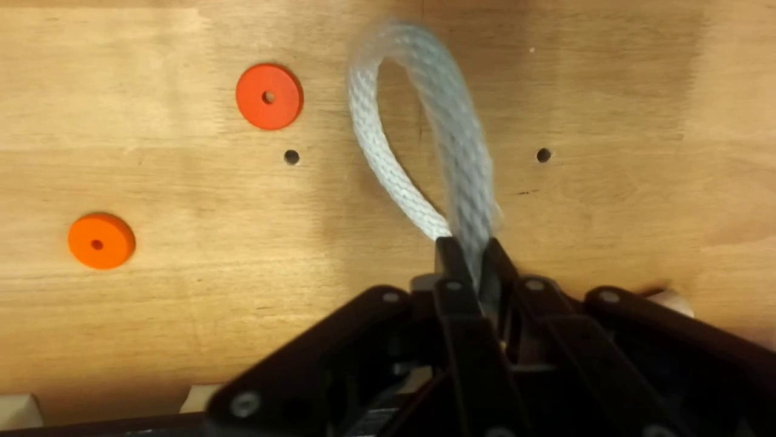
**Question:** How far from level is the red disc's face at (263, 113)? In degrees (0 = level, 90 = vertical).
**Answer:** 1 deg

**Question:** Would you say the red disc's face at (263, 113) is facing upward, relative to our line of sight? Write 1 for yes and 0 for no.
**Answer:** 0

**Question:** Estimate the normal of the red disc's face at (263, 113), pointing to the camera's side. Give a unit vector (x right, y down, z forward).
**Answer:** (0.02, 0.36, -0.93)

